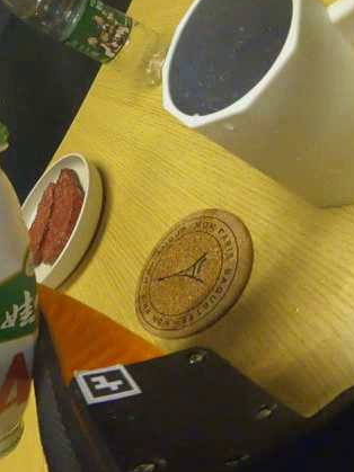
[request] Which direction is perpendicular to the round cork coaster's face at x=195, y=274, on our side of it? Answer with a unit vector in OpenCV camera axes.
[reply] (-0.74, -0.35, -0.58)
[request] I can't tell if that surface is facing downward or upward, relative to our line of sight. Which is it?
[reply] Up.
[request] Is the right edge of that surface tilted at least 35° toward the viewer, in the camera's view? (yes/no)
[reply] Yes.
